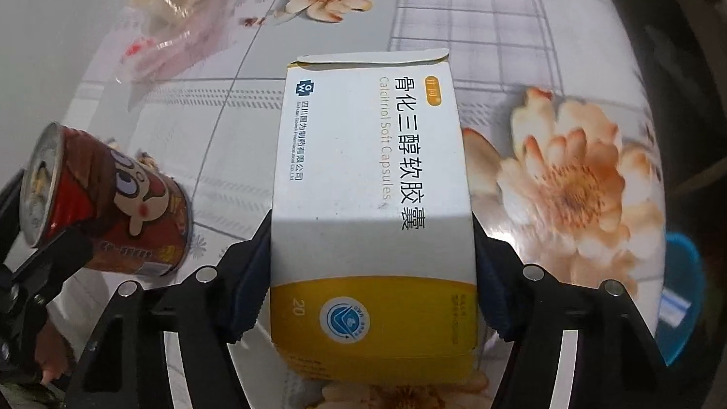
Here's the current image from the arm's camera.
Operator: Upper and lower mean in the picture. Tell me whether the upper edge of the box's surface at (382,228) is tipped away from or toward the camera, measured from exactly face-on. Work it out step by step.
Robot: Normal (right, down, forward): (-0.11, -0.22, -0.97)
Result: Away
